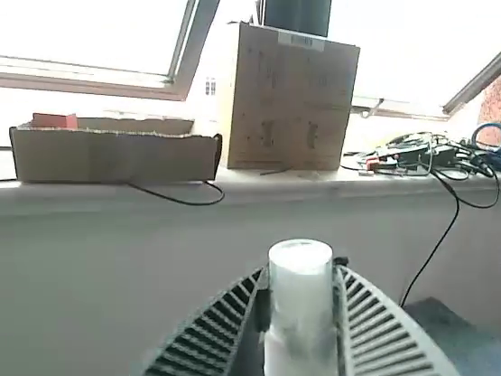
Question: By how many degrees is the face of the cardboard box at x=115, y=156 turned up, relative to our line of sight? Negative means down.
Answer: -22

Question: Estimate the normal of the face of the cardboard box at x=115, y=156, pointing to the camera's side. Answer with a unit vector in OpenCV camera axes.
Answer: x=0.21, y=0.43, z=-0.88

